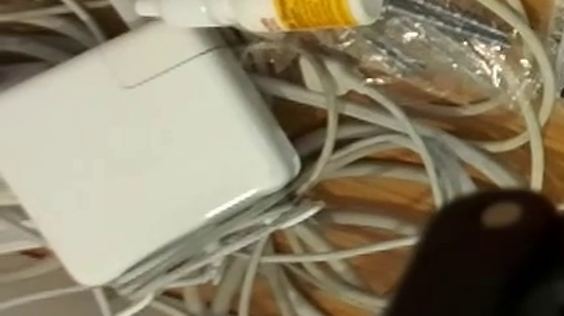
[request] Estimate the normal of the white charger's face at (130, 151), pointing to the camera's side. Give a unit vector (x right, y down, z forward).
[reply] [-0.22, 0.12, -0.97]
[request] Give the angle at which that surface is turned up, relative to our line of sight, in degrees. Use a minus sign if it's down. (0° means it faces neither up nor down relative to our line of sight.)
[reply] -7
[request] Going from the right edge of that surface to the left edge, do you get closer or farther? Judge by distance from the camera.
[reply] Farther
